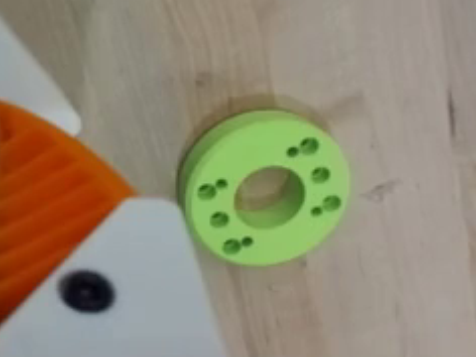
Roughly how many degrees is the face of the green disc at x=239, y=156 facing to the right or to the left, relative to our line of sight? to the right by 22°
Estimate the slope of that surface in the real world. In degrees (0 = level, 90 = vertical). 0°
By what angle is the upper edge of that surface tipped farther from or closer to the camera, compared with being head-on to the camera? closer to the camera by 26°
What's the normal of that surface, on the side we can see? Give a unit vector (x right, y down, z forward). [0.34, 0.44, -0.83]
